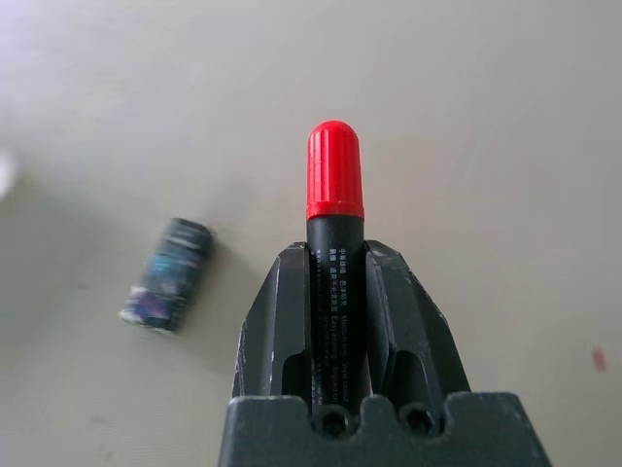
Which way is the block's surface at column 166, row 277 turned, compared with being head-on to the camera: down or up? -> up
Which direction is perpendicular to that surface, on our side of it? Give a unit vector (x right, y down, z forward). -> x=-0.02, y=-0.38, z=-0.92
